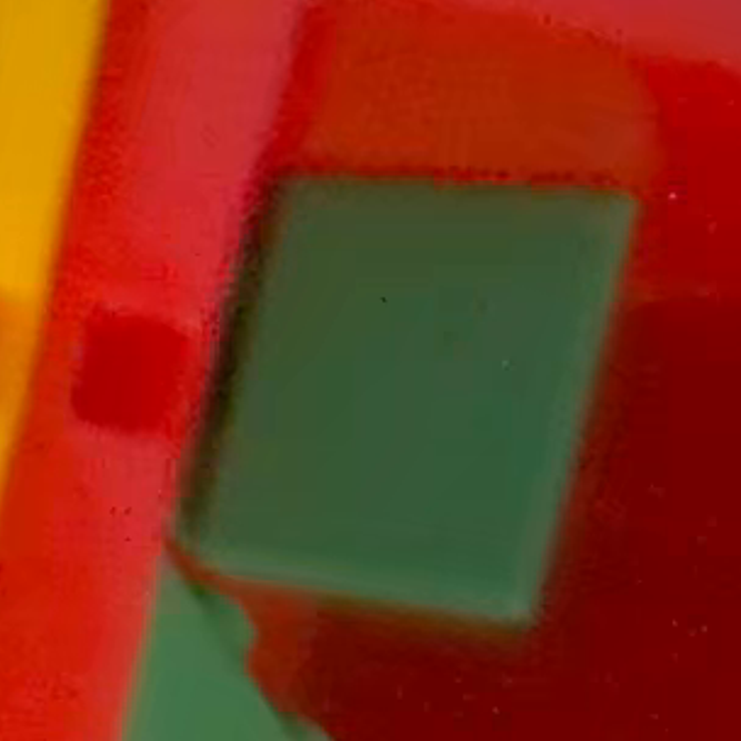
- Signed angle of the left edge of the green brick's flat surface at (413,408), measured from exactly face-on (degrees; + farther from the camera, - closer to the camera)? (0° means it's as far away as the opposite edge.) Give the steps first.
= Normal (right, down, forward): x=-0.02, y=-0.13, z=-0.99
Result: 0
